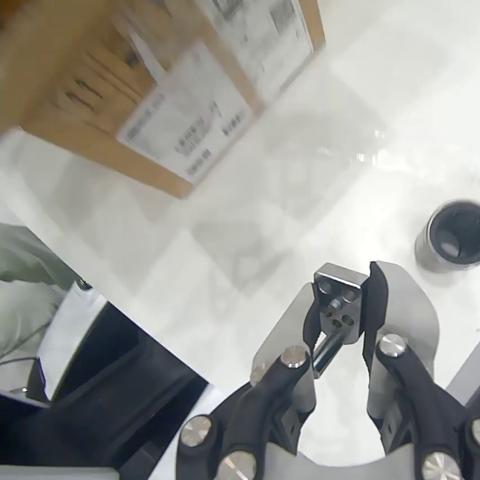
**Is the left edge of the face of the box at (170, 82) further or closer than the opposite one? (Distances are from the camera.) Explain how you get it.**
Normal (right, down, forward): [0.63, 0.65, -0.42]
Result: closer

